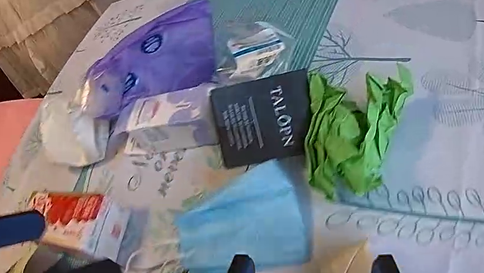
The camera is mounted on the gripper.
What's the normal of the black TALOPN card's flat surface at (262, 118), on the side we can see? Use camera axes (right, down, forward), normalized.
[-0.11, -0.14, -0.98]
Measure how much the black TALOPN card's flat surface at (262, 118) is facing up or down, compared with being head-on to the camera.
Up by 11 deg.
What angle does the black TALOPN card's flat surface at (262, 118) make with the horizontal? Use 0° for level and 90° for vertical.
33 deg.
